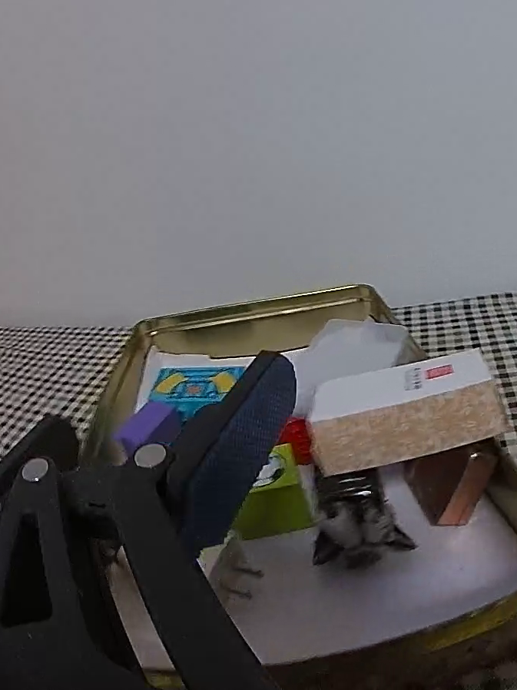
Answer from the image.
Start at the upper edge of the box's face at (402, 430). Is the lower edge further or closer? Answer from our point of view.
further
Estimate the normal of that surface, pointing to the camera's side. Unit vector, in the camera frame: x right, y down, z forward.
(-0.31, 0.21, -0.93)
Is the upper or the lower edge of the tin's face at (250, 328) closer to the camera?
upper
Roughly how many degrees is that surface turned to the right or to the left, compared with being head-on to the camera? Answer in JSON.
{"direction": "left", "degrees": 1}
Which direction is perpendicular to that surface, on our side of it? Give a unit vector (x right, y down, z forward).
(-0.01, 0.29, -0.96)
